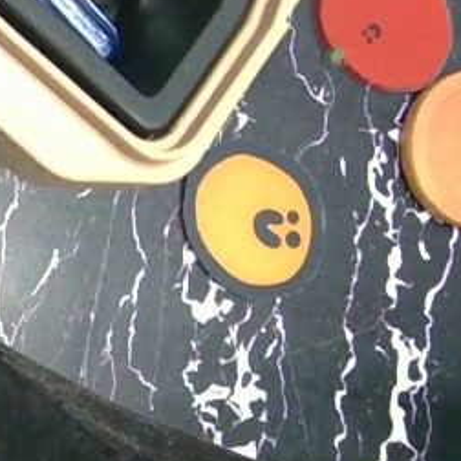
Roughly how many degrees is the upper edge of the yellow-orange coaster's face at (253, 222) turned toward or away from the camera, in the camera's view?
6 degrees away
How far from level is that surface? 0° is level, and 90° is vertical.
1 degree
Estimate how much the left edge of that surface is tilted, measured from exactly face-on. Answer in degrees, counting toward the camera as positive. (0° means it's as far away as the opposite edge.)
41
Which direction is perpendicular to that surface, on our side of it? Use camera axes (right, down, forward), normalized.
x=0.64, y=-0.06, z=-0.76
